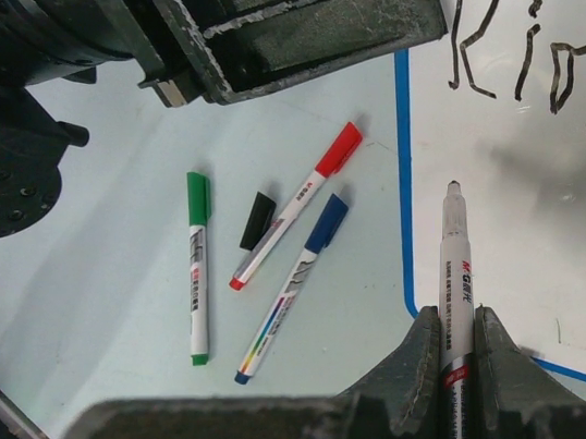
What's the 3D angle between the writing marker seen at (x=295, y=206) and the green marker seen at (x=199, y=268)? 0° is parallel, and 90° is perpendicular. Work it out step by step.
Ends: lower (x=231, y=287); upper (x=357, y=128)
Axis, upper to lower (right, down, forward): [-0.60, 0.79, 0.12]
Other ends: upper (x=199, y=172); lower (x=199, y=365)
Other axis, lower to upper: [-0.02, -0.95, 0.32]
Result: 46 deg

